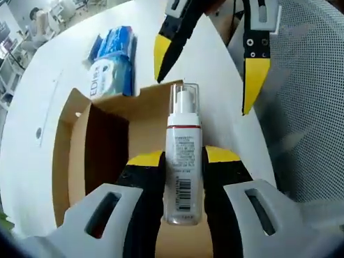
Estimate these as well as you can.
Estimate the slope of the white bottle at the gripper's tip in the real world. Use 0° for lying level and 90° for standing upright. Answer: 1 degree
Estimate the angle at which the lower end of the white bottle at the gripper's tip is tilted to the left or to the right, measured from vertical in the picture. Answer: 0 degrees
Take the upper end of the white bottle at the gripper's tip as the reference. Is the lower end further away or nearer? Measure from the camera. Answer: nearer
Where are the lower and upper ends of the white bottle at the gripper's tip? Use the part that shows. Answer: column 183, row 225 and column 184, row 84
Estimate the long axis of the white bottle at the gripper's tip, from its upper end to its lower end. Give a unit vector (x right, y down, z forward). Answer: (-0.03, 0.95, -0.30)
